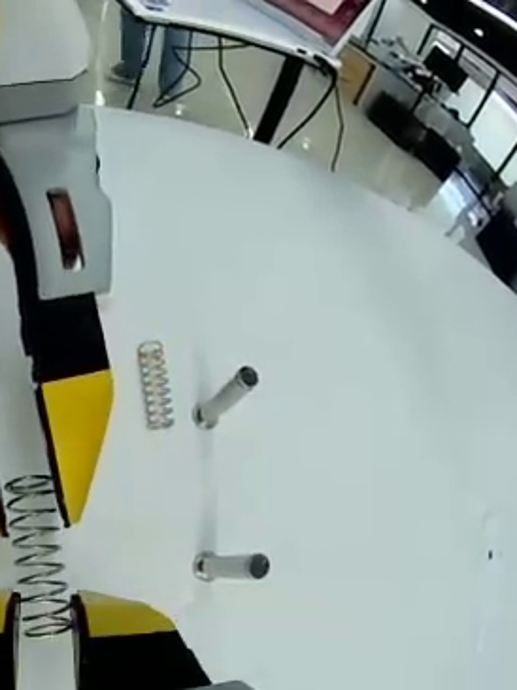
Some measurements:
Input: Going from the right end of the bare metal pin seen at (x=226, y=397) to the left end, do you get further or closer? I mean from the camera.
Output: further
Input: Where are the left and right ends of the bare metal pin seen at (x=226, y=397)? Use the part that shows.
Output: (x=197, y=423) and (x=255, y=370)
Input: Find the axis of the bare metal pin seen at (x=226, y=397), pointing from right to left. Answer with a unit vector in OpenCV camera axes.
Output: [-0.47, 0.48, 0.74]
